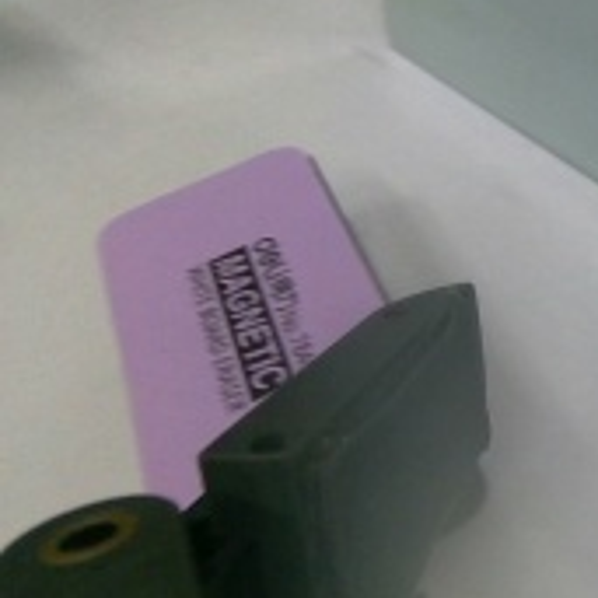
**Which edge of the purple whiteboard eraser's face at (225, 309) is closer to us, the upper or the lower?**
The lower edge.

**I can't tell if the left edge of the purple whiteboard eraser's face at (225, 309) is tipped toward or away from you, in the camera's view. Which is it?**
Away from me.

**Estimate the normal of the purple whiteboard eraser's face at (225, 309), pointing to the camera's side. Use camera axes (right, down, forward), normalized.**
[-0.45, -0.62, -0.65]

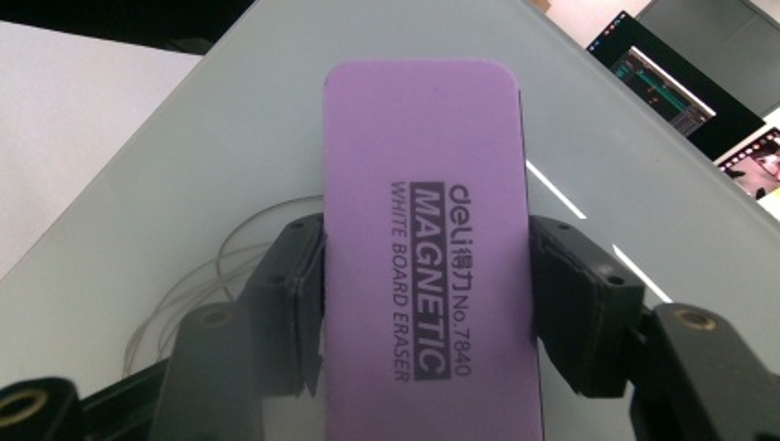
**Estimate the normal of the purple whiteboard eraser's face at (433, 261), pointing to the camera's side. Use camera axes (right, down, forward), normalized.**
[0.00, -0.10, -0.99]

